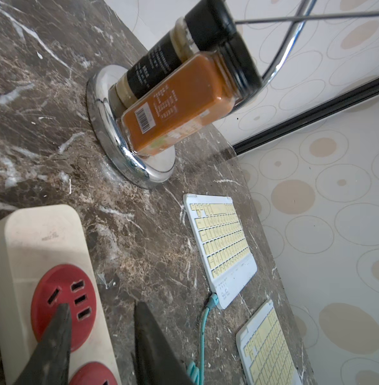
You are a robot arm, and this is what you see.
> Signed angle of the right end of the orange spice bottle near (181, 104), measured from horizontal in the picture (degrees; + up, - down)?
34
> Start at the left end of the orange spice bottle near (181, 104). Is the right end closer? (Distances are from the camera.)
yes
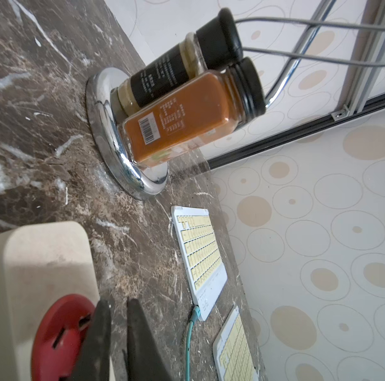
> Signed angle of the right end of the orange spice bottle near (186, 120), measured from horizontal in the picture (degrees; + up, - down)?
28
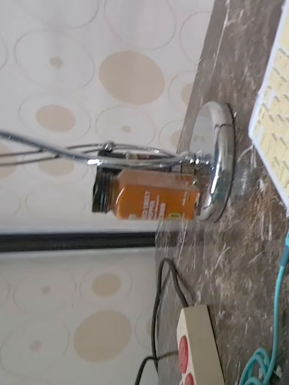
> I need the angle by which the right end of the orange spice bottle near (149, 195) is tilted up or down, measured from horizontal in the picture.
down by 3 deg
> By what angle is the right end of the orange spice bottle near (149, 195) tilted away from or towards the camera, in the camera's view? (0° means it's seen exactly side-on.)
away by 4 deg
